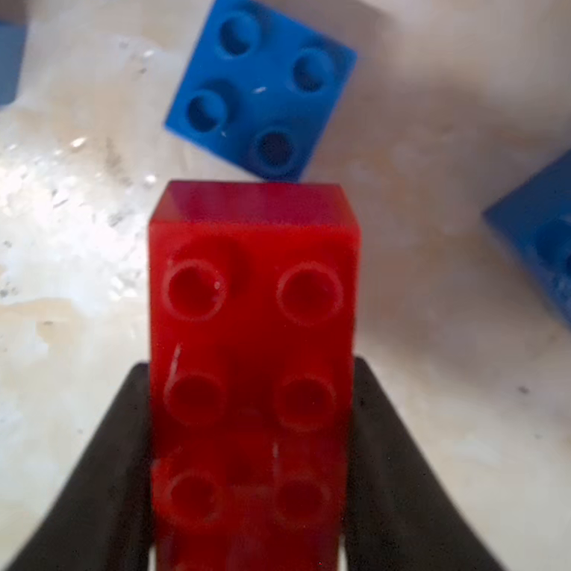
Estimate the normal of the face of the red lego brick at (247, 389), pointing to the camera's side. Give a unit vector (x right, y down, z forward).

x=0.08, y=0.38, z=-0.92

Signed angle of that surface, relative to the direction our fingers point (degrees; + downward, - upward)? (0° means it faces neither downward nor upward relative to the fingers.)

-22

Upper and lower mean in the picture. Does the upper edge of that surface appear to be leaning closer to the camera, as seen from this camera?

Yes.

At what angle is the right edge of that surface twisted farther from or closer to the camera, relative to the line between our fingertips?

0°.

